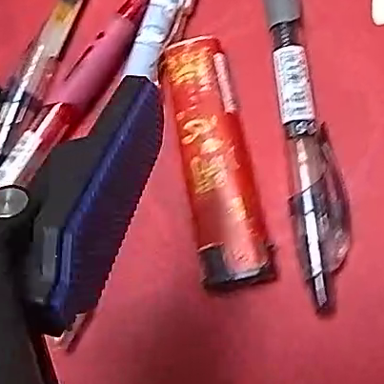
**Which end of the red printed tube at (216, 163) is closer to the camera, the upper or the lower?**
Lower

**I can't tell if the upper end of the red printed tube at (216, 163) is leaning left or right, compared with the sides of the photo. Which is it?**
Left

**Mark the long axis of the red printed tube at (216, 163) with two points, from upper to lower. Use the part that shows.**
(192, 37) and (245, 286)

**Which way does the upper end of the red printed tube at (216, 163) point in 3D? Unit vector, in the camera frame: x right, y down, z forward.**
(-0.16, -0.93, 0.33)

